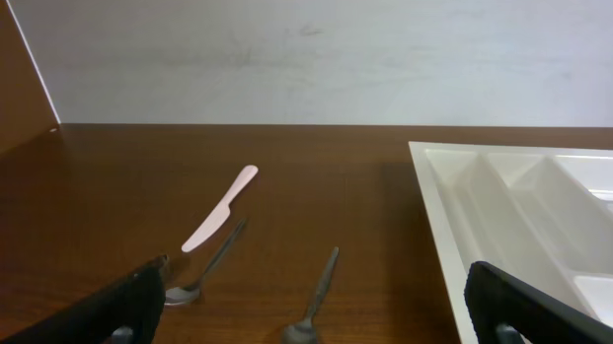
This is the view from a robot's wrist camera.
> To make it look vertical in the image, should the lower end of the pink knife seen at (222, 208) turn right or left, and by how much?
turn it 36° right
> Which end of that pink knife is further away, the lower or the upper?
upper
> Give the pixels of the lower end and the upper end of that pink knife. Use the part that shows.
(188, 254) and (253, 165)
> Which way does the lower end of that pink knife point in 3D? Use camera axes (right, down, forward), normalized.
[-0.24, 0.54, -0.81]
